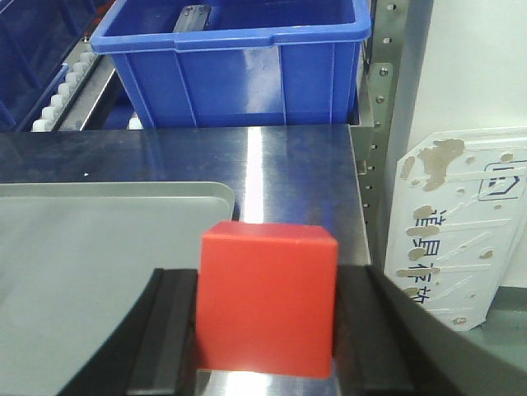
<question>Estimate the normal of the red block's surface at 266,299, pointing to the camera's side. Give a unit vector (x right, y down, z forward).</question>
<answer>x=0.00, y=0.21, z=-0.98</answer>
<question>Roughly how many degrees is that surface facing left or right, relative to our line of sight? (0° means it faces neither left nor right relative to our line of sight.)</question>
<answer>0 degrees</answer>
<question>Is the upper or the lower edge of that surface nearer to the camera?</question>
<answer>the upper edge</answer>
